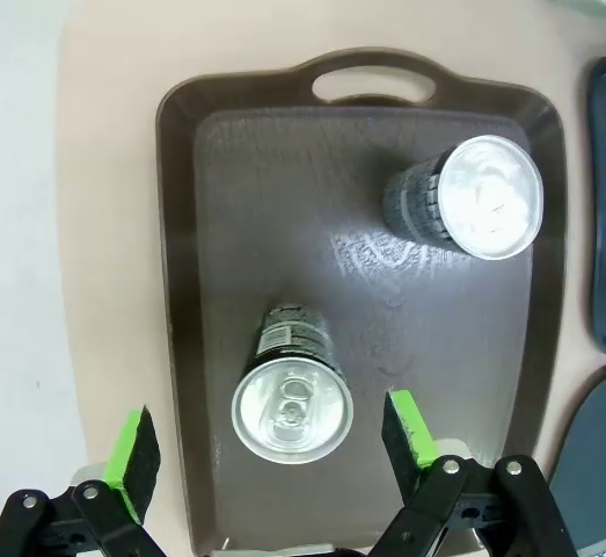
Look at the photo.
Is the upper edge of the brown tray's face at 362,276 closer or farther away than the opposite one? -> Closer.
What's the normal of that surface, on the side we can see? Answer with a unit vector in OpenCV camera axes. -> (0.05, 0.17, -0.98)
